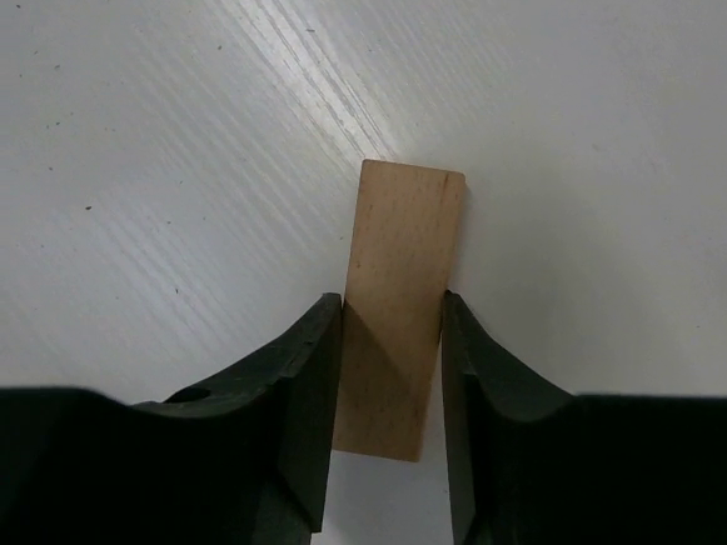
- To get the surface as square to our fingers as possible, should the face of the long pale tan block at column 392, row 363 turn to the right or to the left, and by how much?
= Turn it 1° to the left.
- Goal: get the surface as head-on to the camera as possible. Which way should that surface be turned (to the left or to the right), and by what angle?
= Turn it 2° to the right.
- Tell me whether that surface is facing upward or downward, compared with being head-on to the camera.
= Downward.
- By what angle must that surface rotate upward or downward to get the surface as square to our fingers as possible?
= Turn it 41° downward.
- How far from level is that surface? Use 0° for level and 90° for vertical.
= 3°.
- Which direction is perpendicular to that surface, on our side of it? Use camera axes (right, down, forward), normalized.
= [-0.08, 0.22, -0.97]
